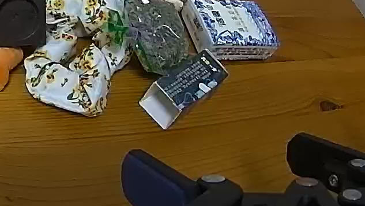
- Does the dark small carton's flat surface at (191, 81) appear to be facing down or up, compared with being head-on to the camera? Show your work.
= Normal (right, down, forward): (0.40, -0.54, -0.74)
Result: Up.
